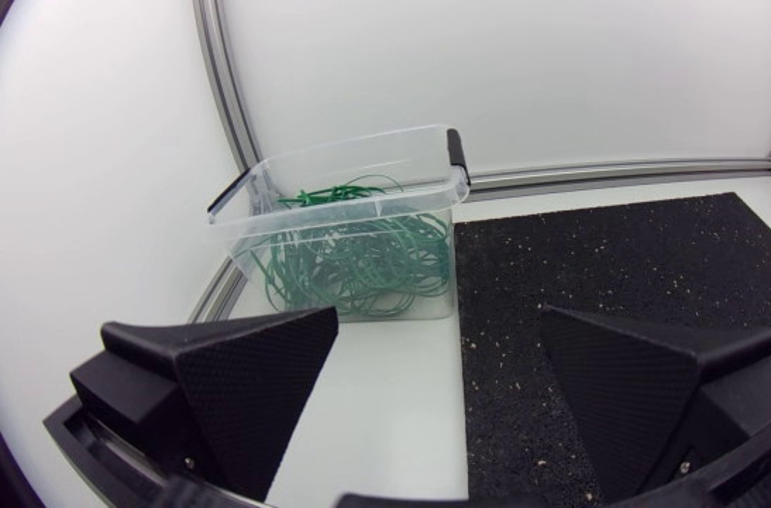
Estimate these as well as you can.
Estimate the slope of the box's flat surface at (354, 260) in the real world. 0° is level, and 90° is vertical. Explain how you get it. Normal (right, down, forward): (-0.11, 0.72, -0.69)
Up: (-0.23, -0.77, -0.59)
Result: 83 degrees
